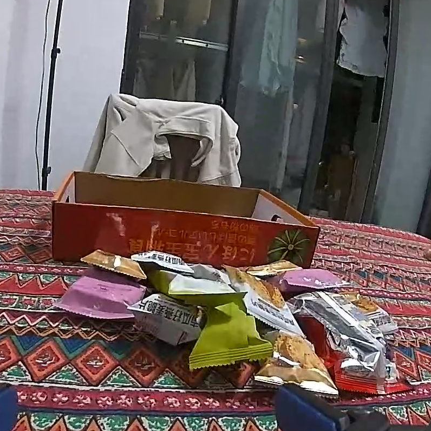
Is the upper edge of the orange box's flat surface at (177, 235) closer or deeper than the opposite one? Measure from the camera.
closer
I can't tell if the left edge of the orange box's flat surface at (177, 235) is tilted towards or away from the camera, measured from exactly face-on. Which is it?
towards
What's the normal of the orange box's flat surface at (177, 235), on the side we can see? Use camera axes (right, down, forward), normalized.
x=0.24, y=0.33, z=-0.92
